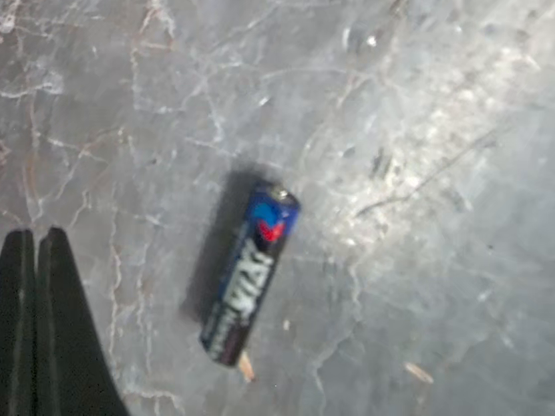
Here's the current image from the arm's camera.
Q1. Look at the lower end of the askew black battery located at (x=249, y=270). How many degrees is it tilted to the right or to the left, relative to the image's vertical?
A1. 20 deg to the left

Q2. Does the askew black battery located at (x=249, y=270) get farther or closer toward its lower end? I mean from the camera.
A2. farther

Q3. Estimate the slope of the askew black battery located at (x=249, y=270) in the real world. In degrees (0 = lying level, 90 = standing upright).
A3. 5 deg

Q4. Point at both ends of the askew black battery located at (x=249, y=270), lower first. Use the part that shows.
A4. (x=216, y=361) and (x=279, y=185)

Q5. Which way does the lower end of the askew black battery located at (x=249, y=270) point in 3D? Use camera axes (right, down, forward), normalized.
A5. [-0.36, 0.81, 0.47]

